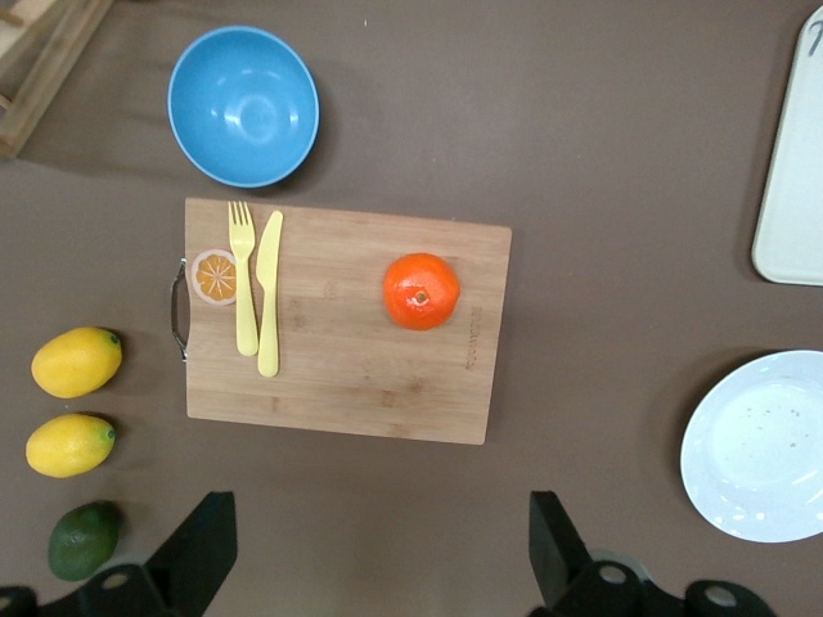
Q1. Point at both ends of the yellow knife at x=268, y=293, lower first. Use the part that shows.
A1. x=268, y=376 and x=269, y=210

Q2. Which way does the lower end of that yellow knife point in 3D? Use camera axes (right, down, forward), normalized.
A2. (-0.06, 0.98, 0.19)

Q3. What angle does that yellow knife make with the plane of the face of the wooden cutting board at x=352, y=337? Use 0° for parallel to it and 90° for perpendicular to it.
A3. 1 deg.

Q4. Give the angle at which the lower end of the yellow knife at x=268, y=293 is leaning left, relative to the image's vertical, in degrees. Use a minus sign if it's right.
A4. 0

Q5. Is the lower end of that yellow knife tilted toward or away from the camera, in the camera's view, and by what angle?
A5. 10 deg away.

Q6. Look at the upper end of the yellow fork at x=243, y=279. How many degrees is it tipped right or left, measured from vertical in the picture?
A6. 3 deg left.

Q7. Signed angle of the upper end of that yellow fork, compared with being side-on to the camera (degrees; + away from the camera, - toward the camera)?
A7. -8

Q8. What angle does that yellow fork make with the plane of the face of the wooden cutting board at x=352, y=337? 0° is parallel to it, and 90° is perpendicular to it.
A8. 0 deg.

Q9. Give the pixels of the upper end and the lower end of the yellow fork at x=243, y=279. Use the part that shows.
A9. x=239, y=202 and x=247, y=355

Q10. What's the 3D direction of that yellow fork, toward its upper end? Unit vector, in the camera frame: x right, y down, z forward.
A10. (0.02, -0.98, -0.20)

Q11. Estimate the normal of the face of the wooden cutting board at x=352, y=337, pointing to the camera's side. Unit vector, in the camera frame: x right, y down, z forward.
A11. (-0.03, 0.20, -0.98)

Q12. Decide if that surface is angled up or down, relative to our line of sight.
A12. Down.

